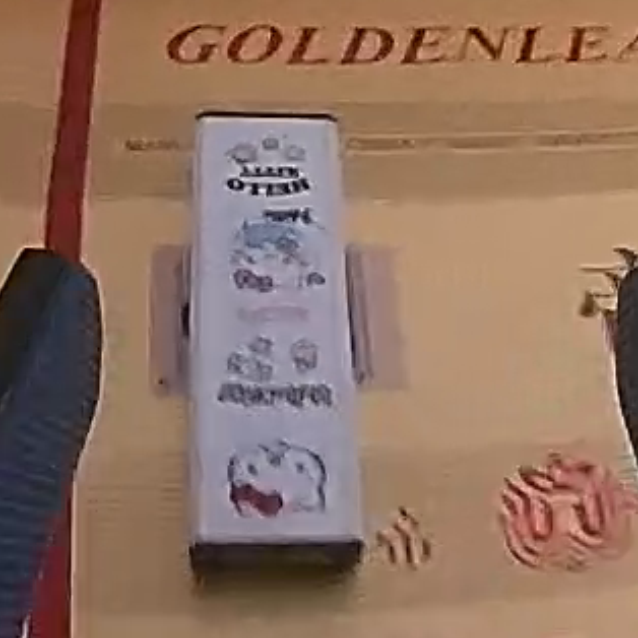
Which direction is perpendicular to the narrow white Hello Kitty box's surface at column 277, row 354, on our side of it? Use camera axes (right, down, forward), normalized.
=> (0.10, -0.48, -0.87)
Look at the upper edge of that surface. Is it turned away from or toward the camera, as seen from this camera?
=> Away.
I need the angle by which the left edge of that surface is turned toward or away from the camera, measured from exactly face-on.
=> 5 degrees toward.
